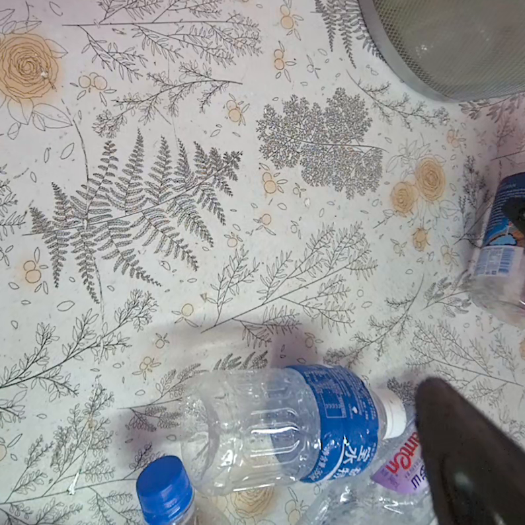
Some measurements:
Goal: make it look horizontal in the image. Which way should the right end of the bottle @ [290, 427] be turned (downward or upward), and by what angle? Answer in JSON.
{"turn": "down", "degrees": 10}
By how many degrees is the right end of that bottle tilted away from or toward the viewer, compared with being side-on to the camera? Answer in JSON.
{"direction": "away", "degrees": 26}
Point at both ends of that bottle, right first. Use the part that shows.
[403, 408] and [181, 446]
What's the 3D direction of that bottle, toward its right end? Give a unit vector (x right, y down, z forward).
(0.91, -0.05, 0.41)
